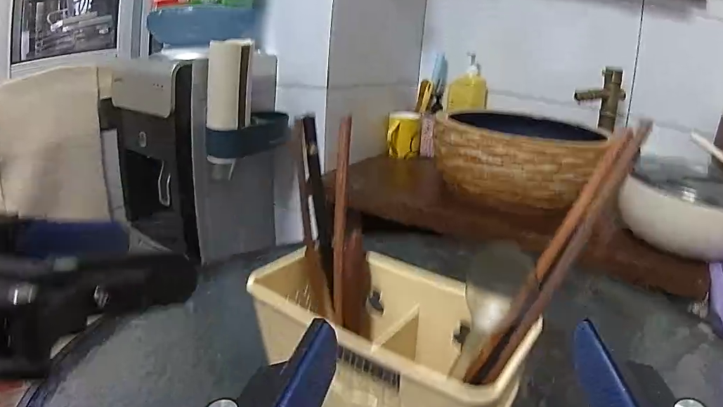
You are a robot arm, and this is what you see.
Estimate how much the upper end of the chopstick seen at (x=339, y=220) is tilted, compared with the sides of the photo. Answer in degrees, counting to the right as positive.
2
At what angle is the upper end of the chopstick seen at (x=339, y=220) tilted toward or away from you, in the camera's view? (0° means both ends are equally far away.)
away by 8°
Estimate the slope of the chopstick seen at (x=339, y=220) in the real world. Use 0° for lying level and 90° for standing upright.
60°
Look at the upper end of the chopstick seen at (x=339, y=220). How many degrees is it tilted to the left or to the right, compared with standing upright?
right by 2°
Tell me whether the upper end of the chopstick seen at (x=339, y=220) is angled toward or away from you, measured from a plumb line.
away
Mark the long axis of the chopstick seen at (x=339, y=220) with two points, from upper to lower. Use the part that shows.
(x=345, y=115) and (x=338, y=325)
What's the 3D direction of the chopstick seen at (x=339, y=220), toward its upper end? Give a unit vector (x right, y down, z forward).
(0.03, -0.99, 0.17)
